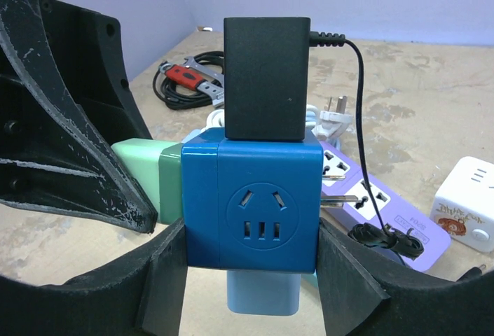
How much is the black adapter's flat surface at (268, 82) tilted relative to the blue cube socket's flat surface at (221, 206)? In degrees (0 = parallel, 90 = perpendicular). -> 3 deg
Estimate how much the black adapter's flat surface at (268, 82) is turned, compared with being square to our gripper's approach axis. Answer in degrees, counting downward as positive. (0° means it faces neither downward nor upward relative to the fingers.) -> -34
